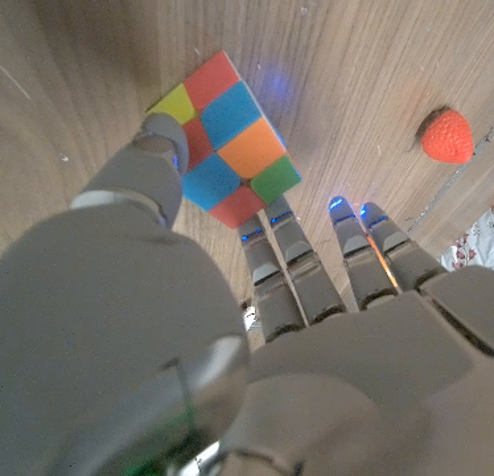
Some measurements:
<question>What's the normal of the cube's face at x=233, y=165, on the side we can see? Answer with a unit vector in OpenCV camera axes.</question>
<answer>x=0.33, y=0.73, z=-0.60</answer>
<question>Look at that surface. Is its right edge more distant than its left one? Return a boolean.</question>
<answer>True</answer>
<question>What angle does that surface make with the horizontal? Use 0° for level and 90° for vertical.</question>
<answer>5°.</answer>
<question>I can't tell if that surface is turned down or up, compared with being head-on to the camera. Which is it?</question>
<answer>Down.</answer>
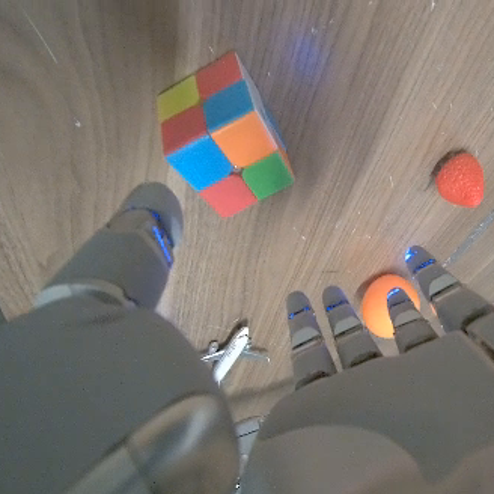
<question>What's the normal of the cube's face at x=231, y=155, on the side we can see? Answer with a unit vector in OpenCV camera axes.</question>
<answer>x=0.17, y=0.76, z=-0.63</answer>
